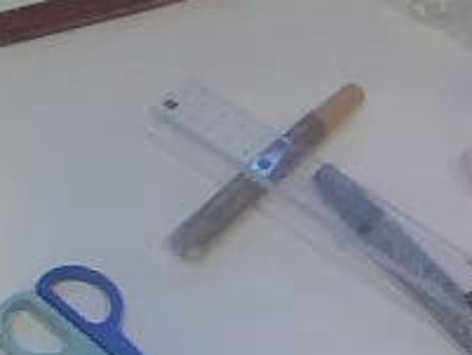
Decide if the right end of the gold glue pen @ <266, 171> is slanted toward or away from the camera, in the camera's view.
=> Away
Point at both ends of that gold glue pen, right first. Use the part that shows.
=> <360, 87> and <174, 253>
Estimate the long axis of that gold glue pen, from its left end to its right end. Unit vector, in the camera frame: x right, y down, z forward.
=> (0.60, -0.53, 0.60)
